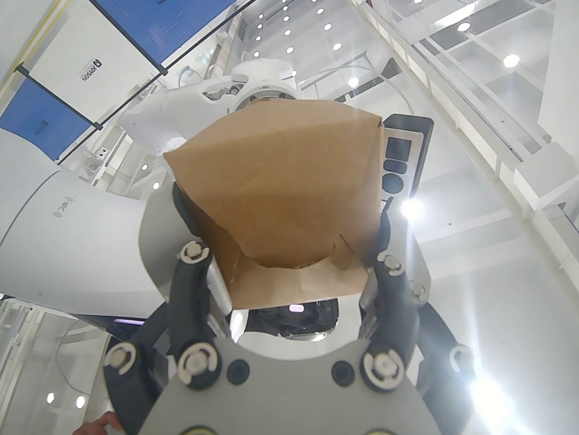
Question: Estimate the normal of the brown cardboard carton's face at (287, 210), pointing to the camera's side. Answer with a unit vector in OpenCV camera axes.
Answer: x=0.05, y=0.48, z=-0.87

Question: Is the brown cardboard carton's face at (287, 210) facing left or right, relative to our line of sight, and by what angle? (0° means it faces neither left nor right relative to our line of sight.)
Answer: 3 degrees right.

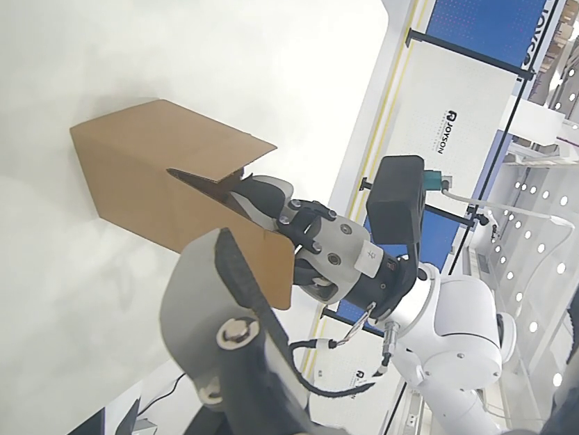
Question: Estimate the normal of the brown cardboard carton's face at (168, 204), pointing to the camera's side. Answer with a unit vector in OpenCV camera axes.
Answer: x=-0.48, y=0.54, z=-0.69

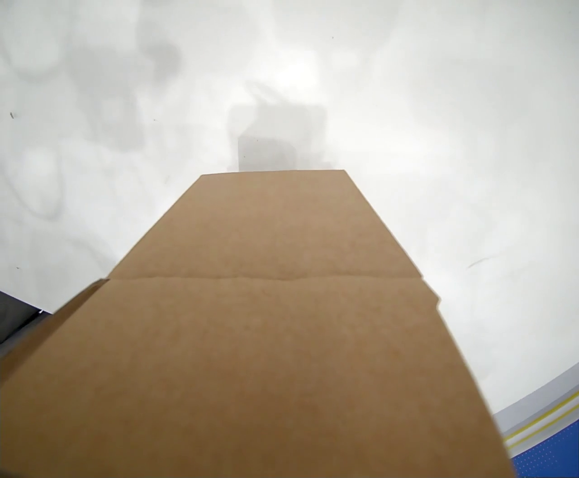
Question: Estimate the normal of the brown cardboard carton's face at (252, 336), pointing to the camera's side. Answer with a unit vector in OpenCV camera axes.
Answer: x=0.01, y=-0.84, z=-0.55

